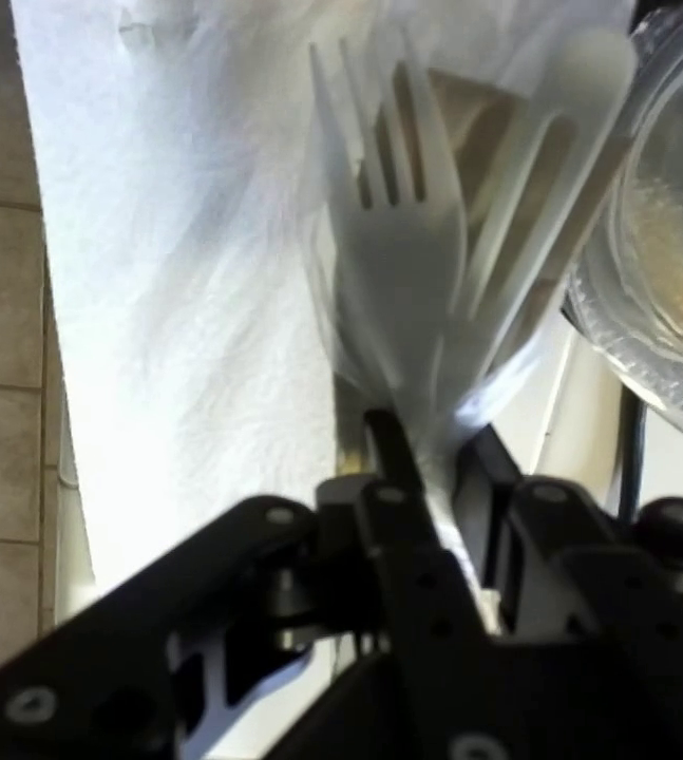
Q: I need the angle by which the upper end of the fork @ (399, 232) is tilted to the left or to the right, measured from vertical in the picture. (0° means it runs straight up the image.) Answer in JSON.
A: {"direction": "left", "degrees": 1}
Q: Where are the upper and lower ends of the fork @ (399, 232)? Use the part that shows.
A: (397, 32) and (400, 414)
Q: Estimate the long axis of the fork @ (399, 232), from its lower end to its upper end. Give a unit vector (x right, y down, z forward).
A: (-0.01, -1.00, 0.04)
